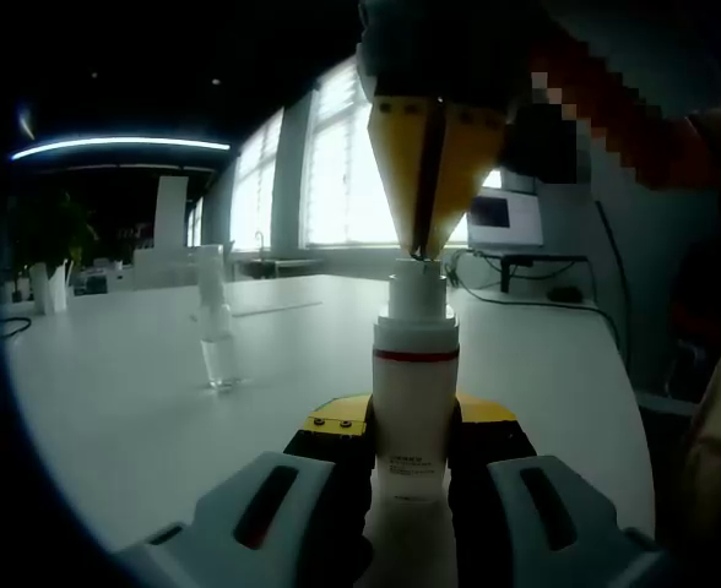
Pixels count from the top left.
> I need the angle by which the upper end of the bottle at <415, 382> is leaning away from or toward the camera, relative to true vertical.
5 degrees away
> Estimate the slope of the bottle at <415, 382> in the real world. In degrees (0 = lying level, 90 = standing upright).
85 degrees
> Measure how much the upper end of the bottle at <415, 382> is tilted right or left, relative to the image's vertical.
3 degrees right
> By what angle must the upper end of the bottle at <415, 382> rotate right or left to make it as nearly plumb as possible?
Turn it 2 degrees left
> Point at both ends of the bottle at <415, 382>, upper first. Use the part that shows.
<419, 260> and <407, 501>
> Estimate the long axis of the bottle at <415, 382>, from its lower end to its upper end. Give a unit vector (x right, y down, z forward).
x=0.02, y=-1.00, z=-0.06
